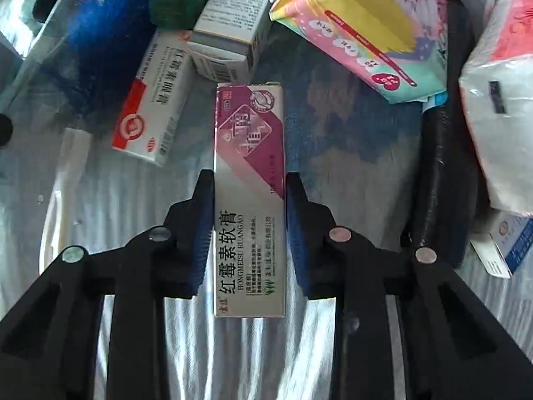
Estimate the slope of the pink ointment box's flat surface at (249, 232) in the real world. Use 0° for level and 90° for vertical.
4 deg

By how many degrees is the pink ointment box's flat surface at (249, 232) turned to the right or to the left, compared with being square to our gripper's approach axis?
2 deg left

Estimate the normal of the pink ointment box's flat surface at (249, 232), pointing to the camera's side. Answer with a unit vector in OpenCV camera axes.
(0.04, -0.08, -1.00)

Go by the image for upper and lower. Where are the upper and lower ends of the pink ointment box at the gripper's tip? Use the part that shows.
(250, 82) and (247, 318)

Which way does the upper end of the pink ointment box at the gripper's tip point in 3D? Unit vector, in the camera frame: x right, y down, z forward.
(0.00, -1.00, 0.07)

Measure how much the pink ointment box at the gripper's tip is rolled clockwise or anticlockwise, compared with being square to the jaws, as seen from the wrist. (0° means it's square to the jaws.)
1 deg clockwise

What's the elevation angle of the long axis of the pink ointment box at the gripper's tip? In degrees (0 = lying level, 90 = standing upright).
2 deg

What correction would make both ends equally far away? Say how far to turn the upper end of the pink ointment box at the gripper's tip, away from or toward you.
turn it 4 deg toward me

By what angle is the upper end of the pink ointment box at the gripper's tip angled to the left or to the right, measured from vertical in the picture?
1 deg right

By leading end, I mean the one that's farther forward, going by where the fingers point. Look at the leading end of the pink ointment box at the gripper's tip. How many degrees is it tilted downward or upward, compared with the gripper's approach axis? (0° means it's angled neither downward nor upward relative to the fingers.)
53 deg up

